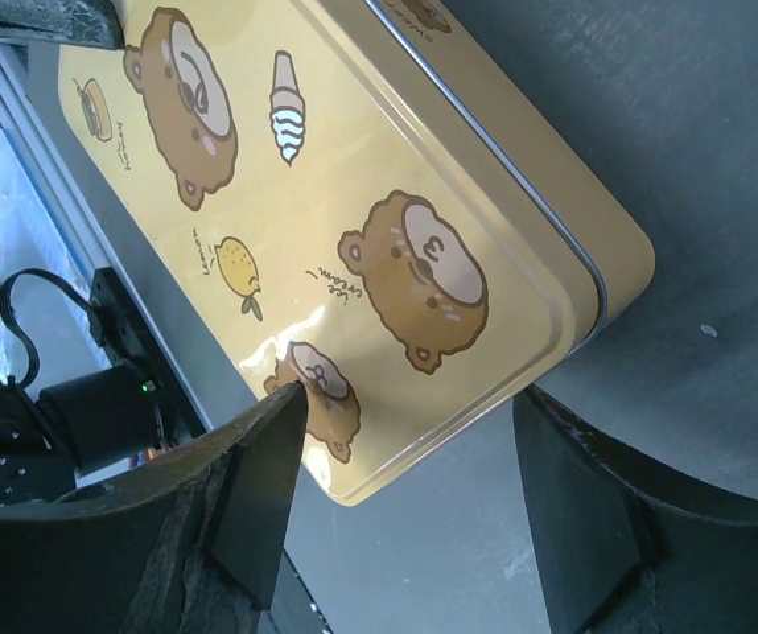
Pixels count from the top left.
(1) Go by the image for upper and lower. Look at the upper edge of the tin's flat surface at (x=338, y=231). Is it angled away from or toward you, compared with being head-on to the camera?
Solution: toward me
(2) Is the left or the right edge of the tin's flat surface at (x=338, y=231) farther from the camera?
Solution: the left edge
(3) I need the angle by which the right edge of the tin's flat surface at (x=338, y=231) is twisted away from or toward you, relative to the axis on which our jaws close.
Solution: 37 degrees toward me
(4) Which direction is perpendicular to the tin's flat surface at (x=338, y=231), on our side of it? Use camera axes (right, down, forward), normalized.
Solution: (-0.66, 0.30, -0.69)
